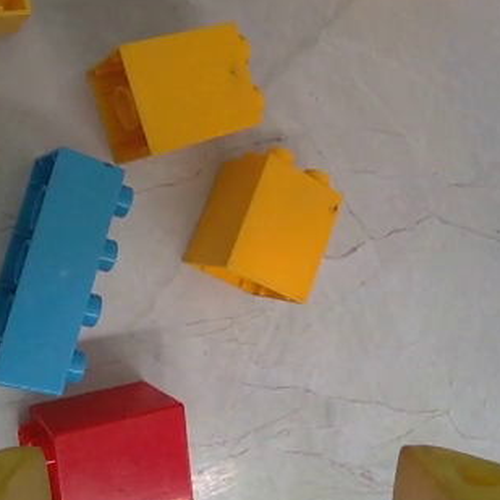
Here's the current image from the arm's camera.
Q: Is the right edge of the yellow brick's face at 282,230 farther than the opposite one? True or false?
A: true
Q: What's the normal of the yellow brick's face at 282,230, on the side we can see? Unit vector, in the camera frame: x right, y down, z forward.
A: (0.50, 0.02, -0.87)
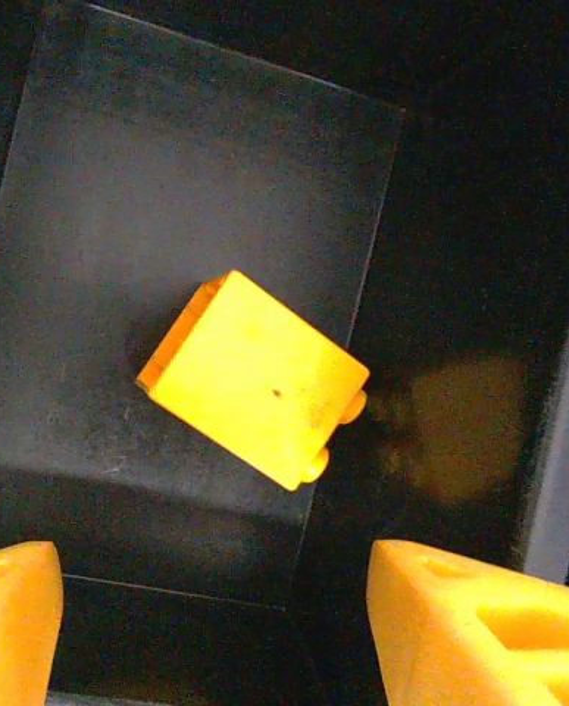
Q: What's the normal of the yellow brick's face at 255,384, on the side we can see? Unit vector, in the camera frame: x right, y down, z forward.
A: (0.26, 0.06, -0.96)
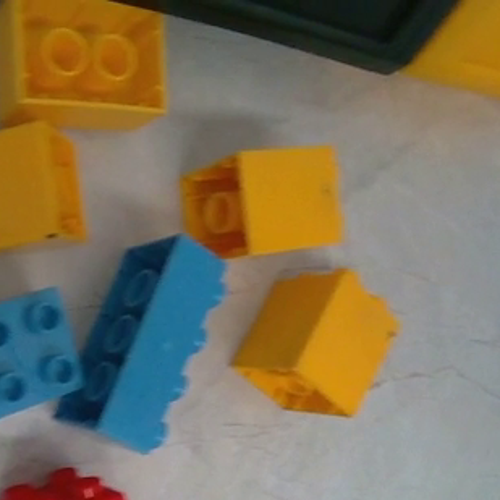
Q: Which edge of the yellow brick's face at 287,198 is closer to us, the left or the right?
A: the left edge
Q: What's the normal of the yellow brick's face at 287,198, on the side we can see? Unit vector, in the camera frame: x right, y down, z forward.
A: (0.65, -0.12, -0.75)
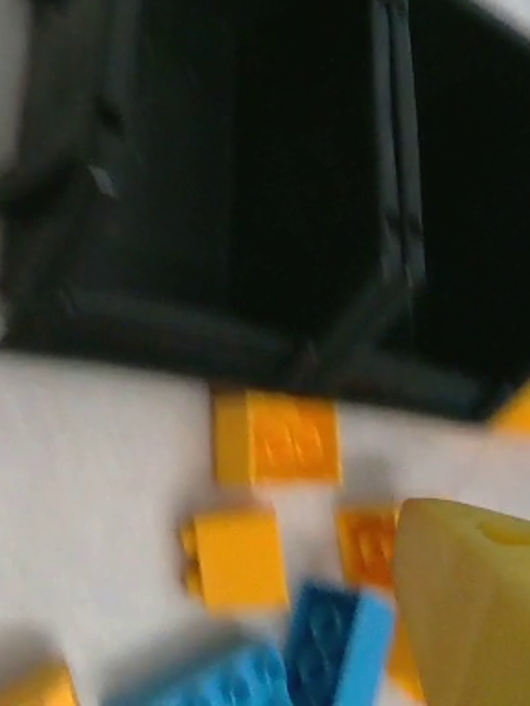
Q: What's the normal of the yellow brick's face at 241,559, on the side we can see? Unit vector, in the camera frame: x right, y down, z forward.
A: (0.05, -0.06, -1.00)
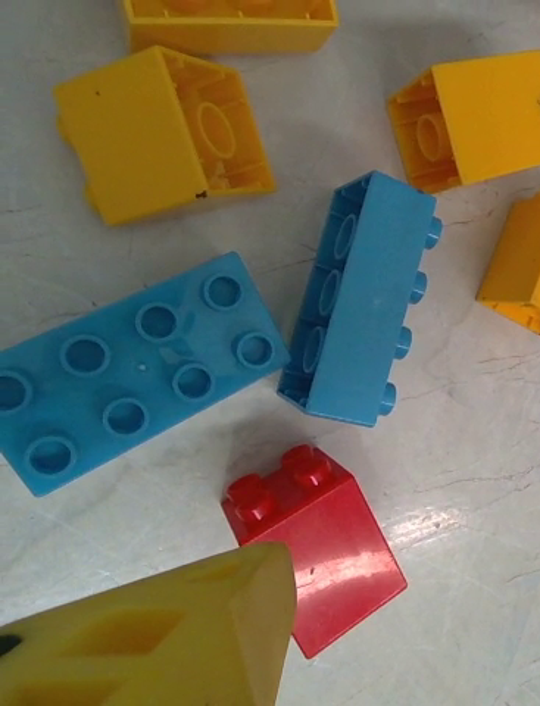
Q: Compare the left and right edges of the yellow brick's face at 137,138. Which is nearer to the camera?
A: the right edge
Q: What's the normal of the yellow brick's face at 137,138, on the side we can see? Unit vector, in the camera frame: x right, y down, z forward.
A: (-0.49, 0.29, -0.83)
